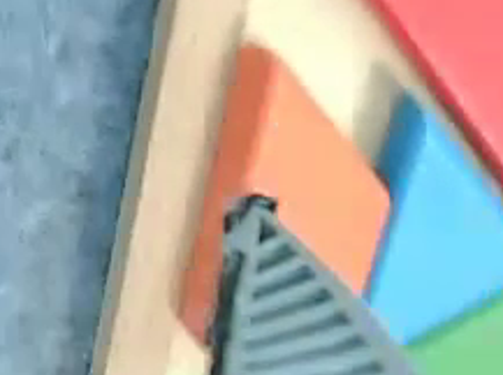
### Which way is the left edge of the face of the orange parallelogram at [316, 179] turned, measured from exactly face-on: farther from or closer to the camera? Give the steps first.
Normal (right, down, forward): x=0.43, y=0.45, z=-0.78
Result: closer

